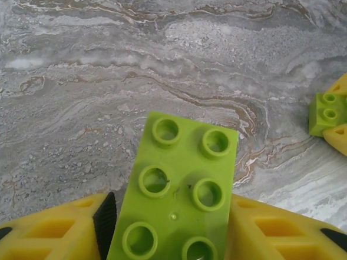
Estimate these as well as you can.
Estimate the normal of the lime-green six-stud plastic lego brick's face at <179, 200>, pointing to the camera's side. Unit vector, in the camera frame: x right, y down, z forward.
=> [0.09, -0.31, -0.95]
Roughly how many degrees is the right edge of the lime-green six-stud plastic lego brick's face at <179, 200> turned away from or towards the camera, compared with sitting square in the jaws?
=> Away from the camera by 3°.
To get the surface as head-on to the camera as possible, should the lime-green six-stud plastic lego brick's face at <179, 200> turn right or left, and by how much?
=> Turn it left by 7°.
